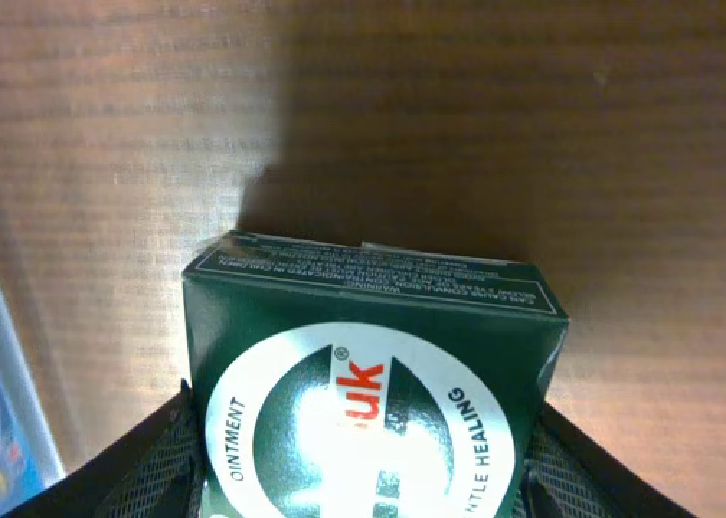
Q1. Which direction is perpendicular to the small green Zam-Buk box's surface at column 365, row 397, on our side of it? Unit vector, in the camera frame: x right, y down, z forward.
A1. (-0.11, 0.34, -0.93)

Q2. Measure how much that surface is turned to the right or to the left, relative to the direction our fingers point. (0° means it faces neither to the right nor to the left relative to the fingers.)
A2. To the left by 6 degrees.

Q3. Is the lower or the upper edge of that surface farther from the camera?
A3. The lower edge.

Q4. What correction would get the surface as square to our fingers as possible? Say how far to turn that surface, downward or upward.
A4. Turn it downward by 5 degrees.

